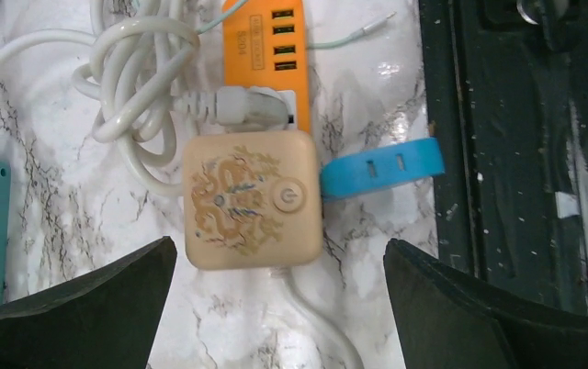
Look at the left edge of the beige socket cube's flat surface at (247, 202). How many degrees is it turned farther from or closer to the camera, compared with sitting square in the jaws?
0 degrees
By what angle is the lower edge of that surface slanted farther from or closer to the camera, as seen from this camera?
5 degrees closer
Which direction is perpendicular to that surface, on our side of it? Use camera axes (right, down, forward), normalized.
x=-0.01, y=-0.13, z=-0.99
